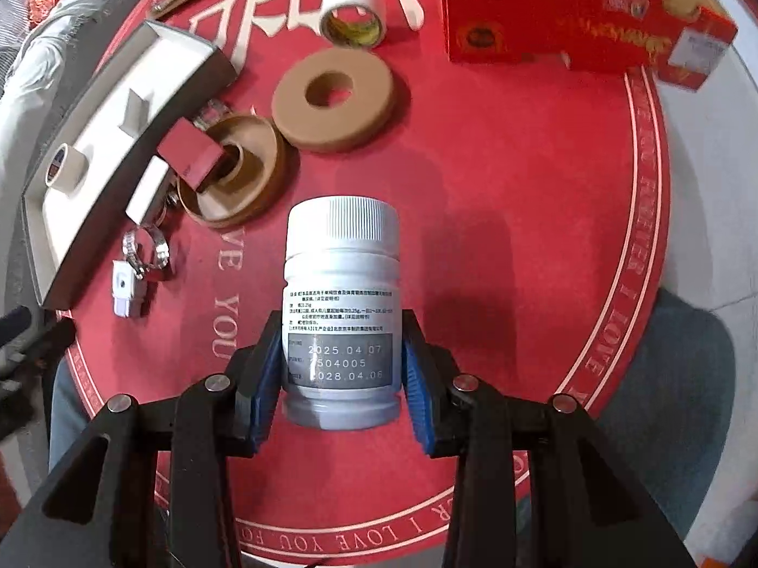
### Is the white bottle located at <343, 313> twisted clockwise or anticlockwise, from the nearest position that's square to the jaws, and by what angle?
1° anticlockwise

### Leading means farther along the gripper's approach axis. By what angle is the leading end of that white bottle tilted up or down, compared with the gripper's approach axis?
58° up

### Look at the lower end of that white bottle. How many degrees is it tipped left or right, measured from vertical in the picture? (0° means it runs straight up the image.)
0°

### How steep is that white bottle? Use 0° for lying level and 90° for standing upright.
1°

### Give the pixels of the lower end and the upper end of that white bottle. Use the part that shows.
<343, 429> and <342, 196>

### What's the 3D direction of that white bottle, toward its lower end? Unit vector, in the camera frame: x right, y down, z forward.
(0.03, 0.99, -0.15)

